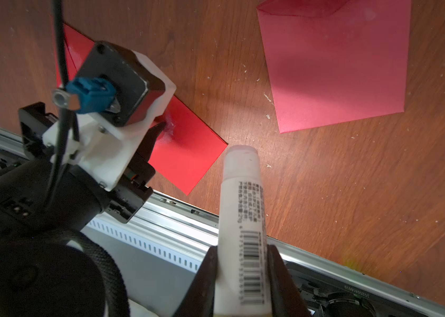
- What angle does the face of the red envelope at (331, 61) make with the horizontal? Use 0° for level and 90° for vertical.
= 0 degrees
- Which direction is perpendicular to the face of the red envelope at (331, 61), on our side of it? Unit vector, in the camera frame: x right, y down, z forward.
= (-0.37, 0.43, -0.83)
